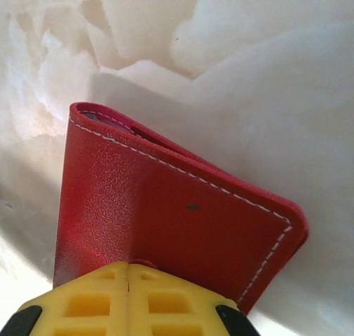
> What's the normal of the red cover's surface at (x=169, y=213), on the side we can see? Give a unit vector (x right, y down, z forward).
(-0.36, 0.33, -0.88)
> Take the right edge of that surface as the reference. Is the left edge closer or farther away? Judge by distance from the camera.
farther away
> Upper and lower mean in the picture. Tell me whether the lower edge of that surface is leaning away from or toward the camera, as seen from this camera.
away
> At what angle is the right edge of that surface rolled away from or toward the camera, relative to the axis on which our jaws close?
toward by 30°
